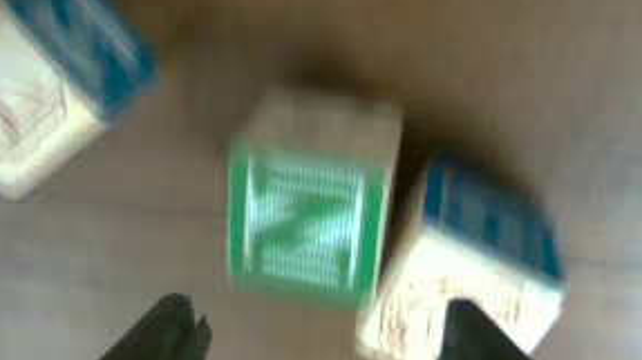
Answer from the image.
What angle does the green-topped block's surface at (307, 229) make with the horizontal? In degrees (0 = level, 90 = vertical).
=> 1 deg
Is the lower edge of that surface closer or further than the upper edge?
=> further
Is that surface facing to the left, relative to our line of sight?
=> yes
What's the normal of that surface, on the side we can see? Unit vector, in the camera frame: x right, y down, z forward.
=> x=-0.21, y=0.44, z=-0.87
